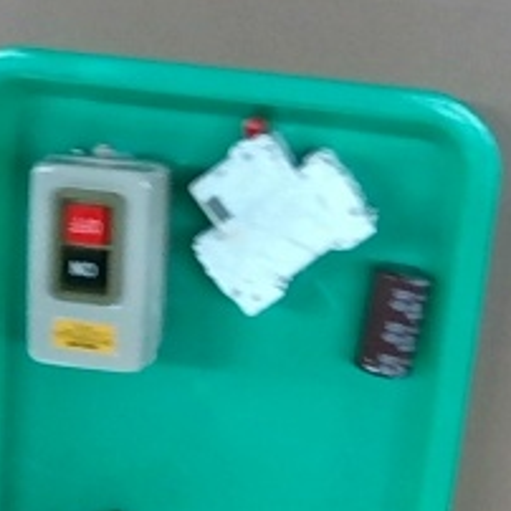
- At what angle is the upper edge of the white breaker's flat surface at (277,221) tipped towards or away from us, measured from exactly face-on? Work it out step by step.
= Normal (right, down, forward): (-0.14, 0.16, -0.98)
Result: towards by 7 deg
